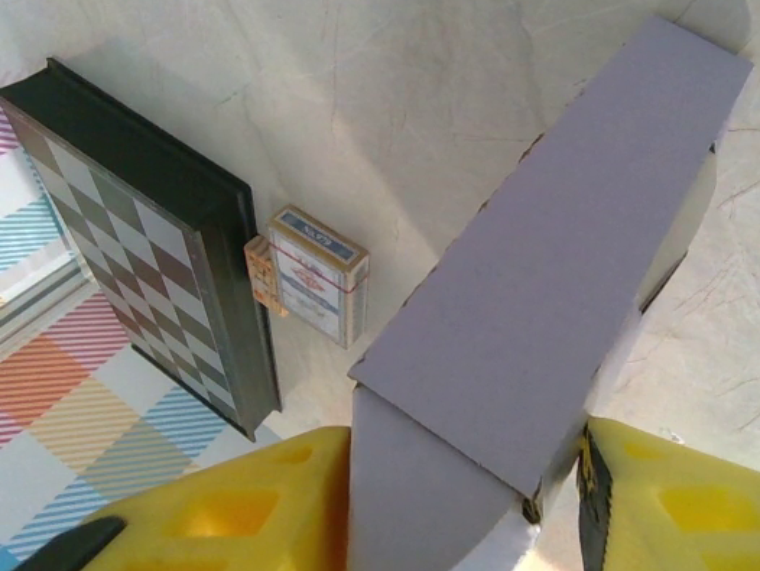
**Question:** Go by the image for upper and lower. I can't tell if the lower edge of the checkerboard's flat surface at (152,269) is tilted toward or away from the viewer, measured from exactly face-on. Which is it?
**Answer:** away

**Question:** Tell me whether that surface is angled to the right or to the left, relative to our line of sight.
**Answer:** left

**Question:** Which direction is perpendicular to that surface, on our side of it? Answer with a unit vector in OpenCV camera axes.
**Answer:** [-0.59, 0.65, -0.48]

